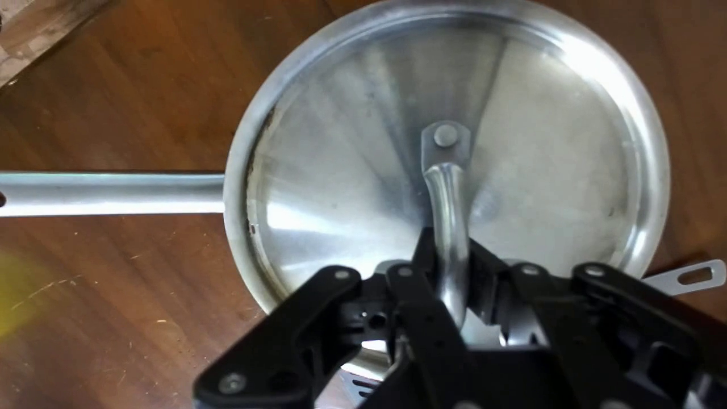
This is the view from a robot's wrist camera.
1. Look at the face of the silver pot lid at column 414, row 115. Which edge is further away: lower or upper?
lower
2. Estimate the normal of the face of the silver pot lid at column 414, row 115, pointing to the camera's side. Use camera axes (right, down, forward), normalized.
[-0.09, 0.34, -0.93]
